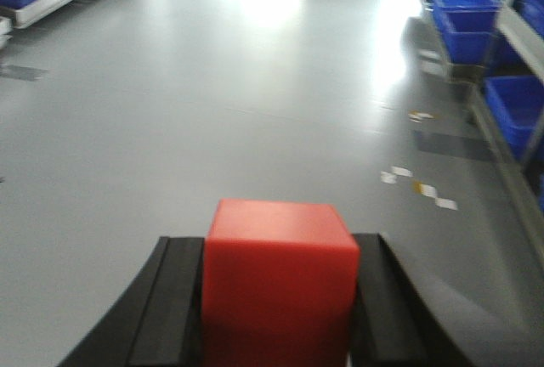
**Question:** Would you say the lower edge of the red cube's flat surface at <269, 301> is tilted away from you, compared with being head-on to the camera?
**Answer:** Yes.

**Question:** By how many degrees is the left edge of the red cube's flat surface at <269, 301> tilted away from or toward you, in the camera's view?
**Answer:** 1 deg toward.

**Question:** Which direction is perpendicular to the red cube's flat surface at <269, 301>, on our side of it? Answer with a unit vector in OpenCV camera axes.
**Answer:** [0.02, 0.40, -0.92]

